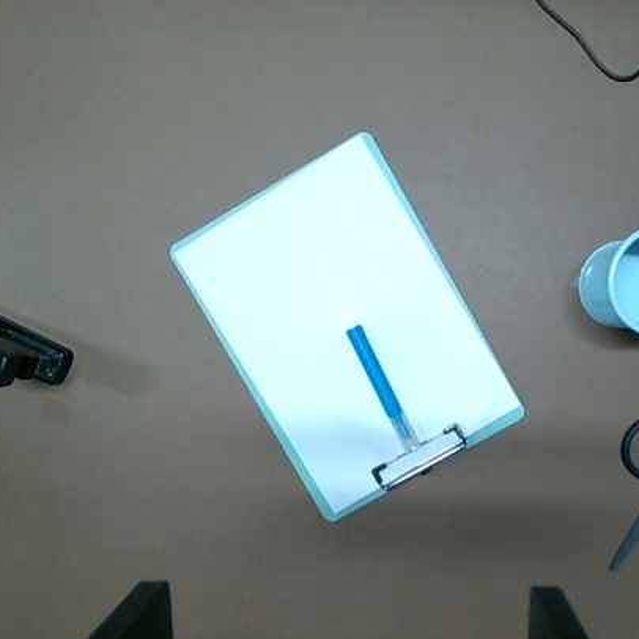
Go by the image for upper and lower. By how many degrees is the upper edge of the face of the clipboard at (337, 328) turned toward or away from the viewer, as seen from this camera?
0°
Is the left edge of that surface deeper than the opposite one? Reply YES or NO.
YES
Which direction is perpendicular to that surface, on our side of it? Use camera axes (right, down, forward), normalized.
(-0.17, -0.01, -0.99)
